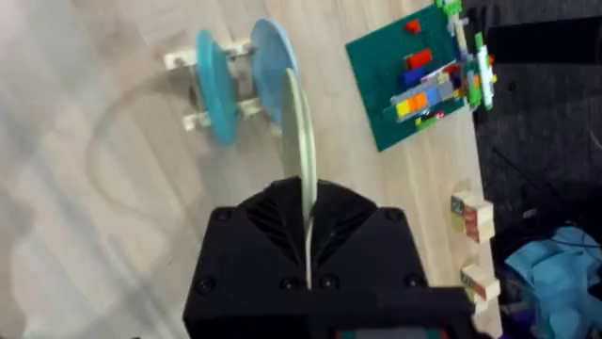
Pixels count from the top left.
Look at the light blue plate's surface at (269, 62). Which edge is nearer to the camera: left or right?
Right
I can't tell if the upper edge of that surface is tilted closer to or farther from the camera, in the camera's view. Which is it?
Closer
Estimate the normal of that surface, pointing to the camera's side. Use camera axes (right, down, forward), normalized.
[-0.84, 0.34, -0.42]
